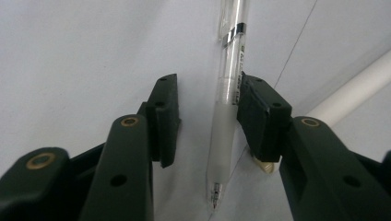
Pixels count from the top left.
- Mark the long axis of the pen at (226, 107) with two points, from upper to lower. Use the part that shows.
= (238, 0) and (214, 210)
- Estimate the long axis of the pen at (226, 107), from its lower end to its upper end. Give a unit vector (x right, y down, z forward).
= [0.13, -0.99, 0.11]
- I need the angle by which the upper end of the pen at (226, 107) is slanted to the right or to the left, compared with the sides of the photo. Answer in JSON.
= {"direction": "right", "degrees": 6}
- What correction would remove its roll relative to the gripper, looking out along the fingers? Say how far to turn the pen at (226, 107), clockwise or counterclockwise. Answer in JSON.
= {"turn": "CCW", "degrees": 8}
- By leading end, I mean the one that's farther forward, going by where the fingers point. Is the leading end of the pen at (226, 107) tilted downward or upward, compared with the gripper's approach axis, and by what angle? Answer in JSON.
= {"direction": "up", "degrees": 66}
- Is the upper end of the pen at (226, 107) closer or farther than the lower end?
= farther
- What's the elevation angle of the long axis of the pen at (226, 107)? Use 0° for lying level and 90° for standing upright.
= 2°
